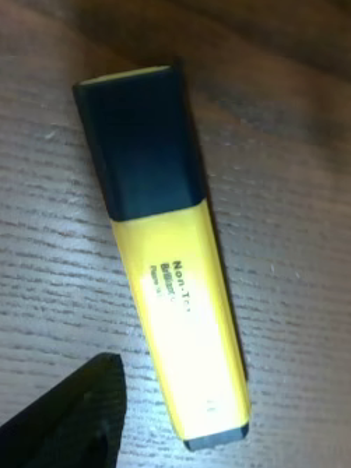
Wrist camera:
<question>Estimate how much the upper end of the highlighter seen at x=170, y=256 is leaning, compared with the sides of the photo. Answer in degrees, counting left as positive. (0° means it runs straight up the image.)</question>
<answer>15</answer>
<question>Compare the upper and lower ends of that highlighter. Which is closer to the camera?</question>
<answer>Upper.</answer>
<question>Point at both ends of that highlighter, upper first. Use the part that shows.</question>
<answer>x=120, y=72 and x=222, y=445</answer>
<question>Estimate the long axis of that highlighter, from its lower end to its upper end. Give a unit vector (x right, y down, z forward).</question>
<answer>x=-0.24, y=-0.89, z=-0.38</answer>
